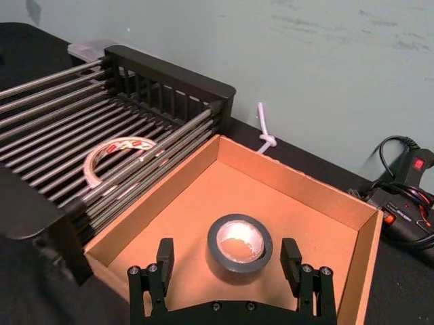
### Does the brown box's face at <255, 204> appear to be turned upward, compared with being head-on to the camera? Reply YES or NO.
YES

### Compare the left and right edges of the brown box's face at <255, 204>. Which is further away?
Right.

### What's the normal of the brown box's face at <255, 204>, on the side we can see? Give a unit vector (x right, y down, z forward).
x=0.09, y=-0.75, z=-0.66

